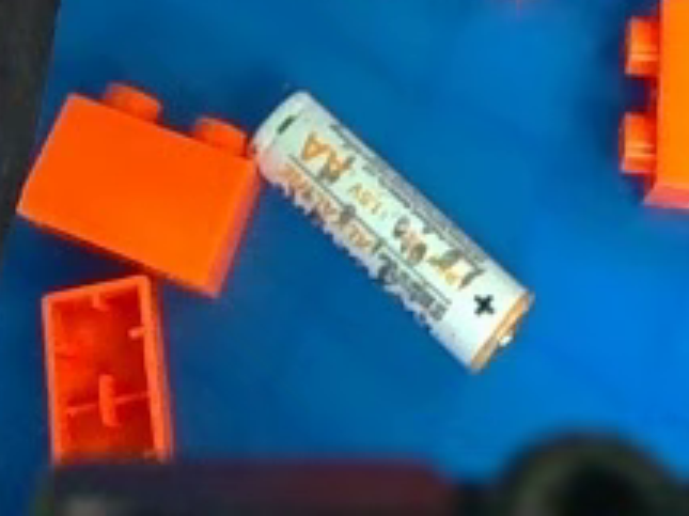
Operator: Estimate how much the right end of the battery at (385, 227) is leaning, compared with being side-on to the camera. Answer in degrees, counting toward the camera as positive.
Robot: 10
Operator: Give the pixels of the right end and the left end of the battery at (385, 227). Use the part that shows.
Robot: (509, 340) and (266, 120)
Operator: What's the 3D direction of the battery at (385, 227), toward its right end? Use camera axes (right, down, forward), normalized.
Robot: [0.74, 0.65, -0.17]
